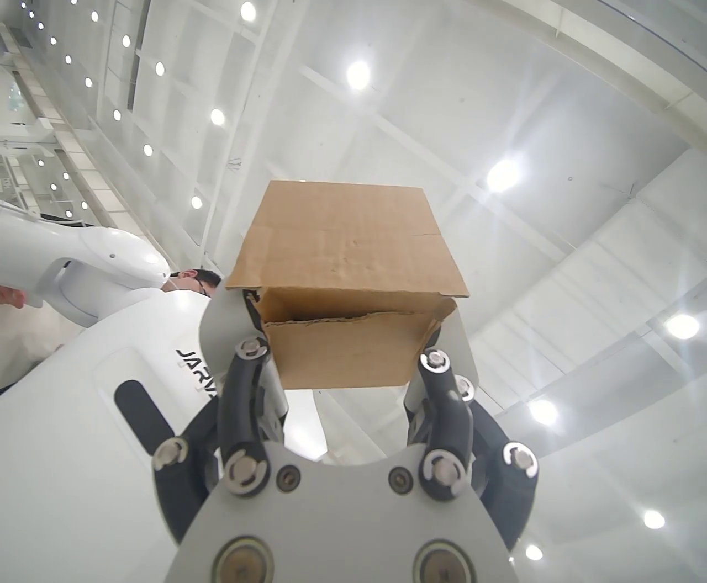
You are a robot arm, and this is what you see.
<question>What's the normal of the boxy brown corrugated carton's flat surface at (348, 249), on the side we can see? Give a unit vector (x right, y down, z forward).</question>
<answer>(0.07, -0.65, -0.76)</answer>
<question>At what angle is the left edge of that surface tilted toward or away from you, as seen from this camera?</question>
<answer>toward by 5 degrees</answer>
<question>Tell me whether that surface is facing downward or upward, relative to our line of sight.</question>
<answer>up</answer>
